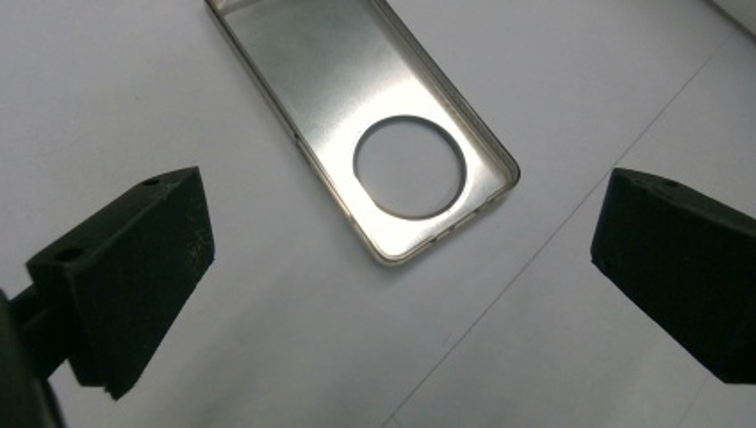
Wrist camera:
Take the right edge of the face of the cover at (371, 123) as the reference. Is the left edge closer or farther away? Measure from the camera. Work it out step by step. Normal (right, down, forward): (0.15, -0.28, -0.95)
Result: closer
